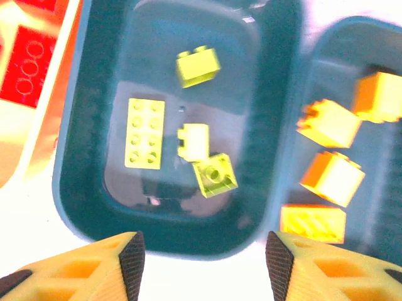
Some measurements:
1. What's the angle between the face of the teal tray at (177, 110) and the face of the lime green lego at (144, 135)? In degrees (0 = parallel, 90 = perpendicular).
1°
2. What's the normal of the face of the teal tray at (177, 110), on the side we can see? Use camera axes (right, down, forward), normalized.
(0.14, 0.02, -0.99)
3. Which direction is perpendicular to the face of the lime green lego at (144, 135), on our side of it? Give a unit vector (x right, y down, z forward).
(0.15, 0.02, -0.99)
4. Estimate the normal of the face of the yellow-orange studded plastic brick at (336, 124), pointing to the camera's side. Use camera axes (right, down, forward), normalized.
(0.14, -0.01, -0.99)
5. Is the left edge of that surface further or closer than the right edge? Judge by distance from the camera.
Closer
